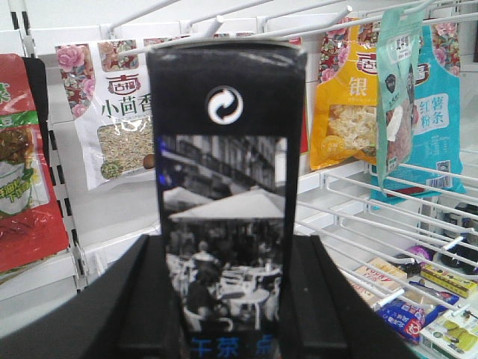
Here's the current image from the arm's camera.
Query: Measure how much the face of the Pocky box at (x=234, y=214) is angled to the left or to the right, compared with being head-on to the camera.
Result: 4 degrees right
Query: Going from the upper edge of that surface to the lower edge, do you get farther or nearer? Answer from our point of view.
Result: Farther
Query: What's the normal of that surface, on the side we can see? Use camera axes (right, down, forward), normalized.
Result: [0.07, 0.39, -0.92]
